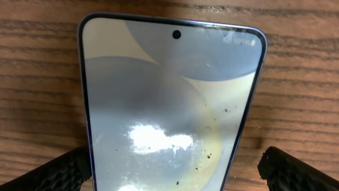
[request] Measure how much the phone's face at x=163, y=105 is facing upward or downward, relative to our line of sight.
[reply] 26 degrees down.
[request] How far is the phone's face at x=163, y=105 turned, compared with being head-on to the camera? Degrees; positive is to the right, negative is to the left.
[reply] 2
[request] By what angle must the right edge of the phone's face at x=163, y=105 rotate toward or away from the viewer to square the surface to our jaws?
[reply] Turn it 4 degrees toward the viewer.
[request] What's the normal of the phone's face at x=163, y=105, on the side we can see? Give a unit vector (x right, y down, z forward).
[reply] (0.07, 0.38, -0.92)
